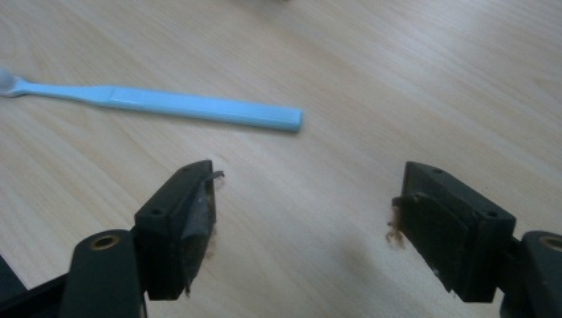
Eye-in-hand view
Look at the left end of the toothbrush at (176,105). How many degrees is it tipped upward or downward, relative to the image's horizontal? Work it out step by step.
Ends: left (0,84); right (302,120)
Result: 7 degrees upward
